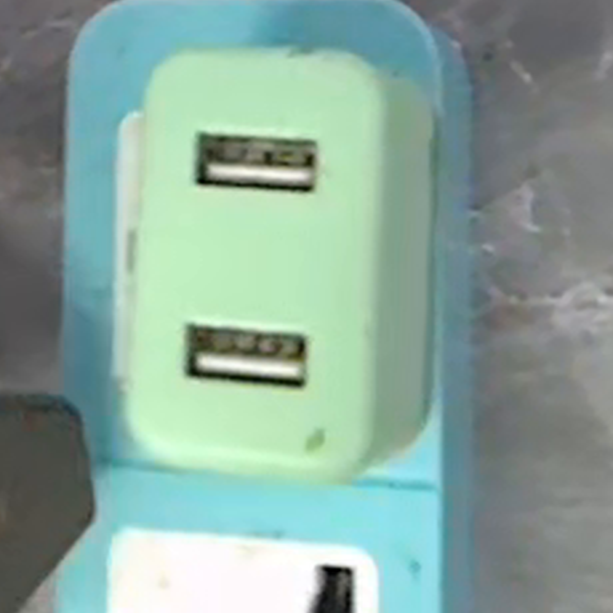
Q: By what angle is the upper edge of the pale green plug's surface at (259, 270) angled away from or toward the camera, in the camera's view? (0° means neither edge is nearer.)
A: 1° toward
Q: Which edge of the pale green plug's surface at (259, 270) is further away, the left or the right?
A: Left
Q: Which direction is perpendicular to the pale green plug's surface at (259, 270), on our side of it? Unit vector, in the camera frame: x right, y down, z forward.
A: x=-0.20, y=0.03, z=-0.98
